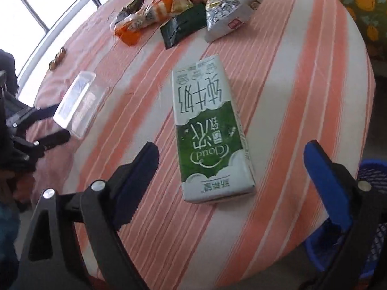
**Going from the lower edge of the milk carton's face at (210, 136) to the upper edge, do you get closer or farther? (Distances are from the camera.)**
Farther

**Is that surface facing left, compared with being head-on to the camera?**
Yep

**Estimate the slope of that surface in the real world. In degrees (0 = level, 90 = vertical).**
3 degrees

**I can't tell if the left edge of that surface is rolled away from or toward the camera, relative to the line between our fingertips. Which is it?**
Away from the camera

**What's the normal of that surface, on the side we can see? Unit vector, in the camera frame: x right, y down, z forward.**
(-0.40, -0.33, -0.86)

